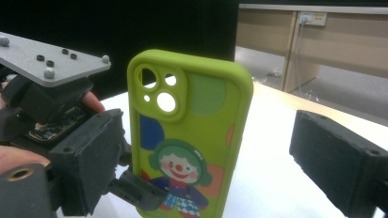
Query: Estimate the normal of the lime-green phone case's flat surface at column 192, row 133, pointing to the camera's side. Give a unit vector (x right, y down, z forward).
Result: x=-0.32, y=0.43, z=-0.84
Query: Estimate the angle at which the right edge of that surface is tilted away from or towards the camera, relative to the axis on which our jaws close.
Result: 20° towards the camera
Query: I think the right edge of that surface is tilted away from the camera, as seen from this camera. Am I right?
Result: no
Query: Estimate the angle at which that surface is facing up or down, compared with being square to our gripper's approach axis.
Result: 9° down
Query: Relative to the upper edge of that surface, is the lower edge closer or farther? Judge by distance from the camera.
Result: farther
